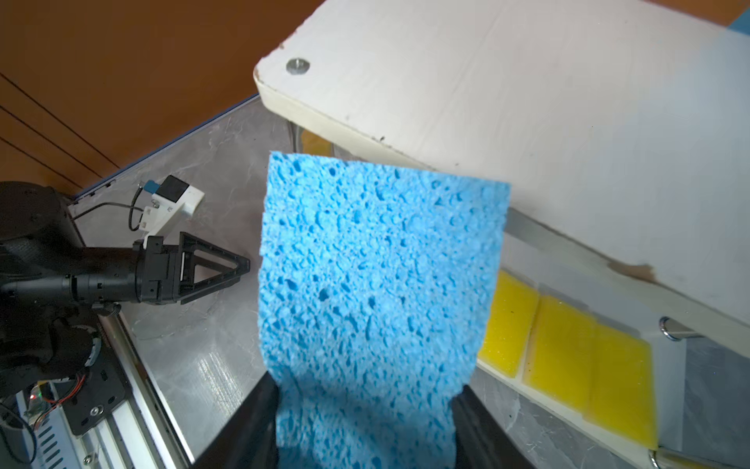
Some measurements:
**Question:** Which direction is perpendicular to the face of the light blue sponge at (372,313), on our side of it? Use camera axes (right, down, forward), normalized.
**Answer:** [-0.07, 0.02, -1.00]

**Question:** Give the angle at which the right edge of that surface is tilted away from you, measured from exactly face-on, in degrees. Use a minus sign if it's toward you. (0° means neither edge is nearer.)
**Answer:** -5

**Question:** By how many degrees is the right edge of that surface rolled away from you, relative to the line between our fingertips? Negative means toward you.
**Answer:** -7

